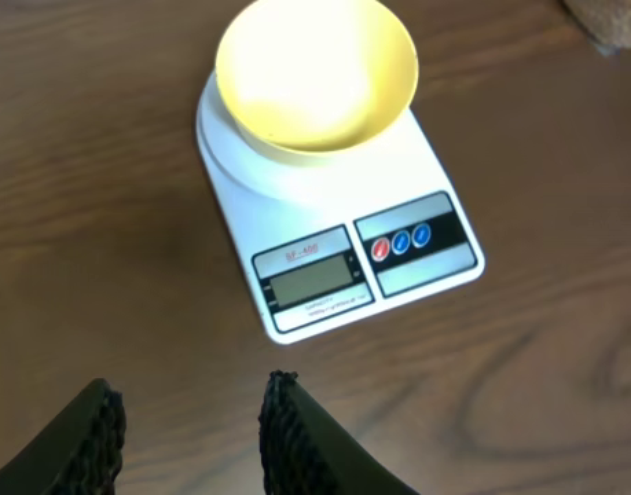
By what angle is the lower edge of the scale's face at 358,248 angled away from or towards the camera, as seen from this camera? 11 degrees towards the camera
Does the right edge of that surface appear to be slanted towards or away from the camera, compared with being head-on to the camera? Away from the camera
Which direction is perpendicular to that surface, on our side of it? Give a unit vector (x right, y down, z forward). x=0.20, y=-0.19, z=-0.96
